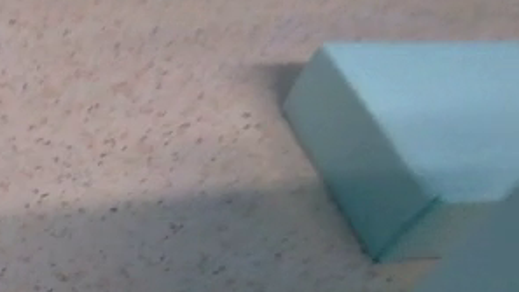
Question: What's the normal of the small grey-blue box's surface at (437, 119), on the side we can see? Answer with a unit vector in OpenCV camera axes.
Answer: [0.42, -0.69, -0.59]

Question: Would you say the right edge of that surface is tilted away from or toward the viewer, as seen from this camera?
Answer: Away

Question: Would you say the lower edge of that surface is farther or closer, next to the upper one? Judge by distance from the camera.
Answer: Closer

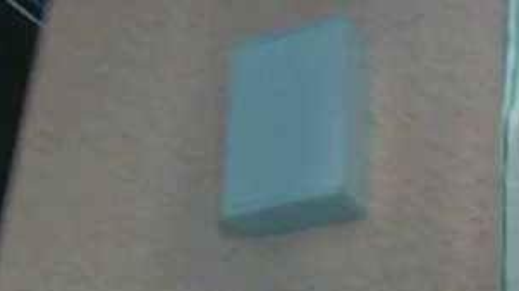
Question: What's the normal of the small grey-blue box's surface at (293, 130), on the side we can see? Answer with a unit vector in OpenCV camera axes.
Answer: [-0.52, -0.49, -0.70]

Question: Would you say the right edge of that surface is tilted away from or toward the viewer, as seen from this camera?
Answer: Toward

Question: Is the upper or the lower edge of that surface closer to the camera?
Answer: Lower

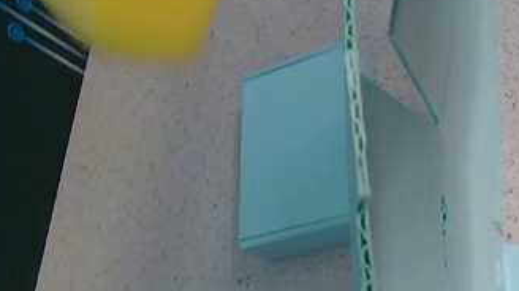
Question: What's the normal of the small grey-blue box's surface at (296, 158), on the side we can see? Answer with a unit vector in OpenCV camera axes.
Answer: [-0.56, -0.40, -0.73]

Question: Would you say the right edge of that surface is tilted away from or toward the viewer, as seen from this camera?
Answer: Toward

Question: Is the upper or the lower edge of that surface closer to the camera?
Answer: Lower

